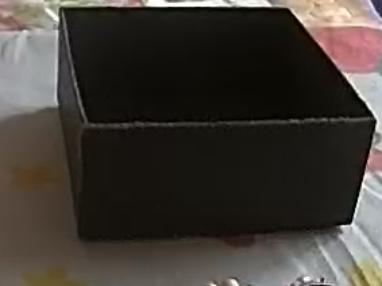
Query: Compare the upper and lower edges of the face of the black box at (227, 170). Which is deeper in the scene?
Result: Lower.
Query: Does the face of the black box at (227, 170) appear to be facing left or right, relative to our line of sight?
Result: Right.
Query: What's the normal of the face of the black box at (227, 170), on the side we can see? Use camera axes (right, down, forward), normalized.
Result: (0.23, 0.51, -0.83)
